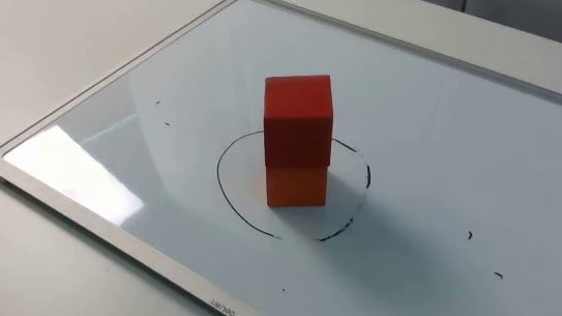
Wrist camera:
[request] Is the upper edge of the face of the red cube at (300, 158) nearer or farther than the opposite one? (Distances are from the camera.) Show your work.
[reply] Normal (right, down, forward): (-0.04, 0.70, -0.71)
Result: nearer
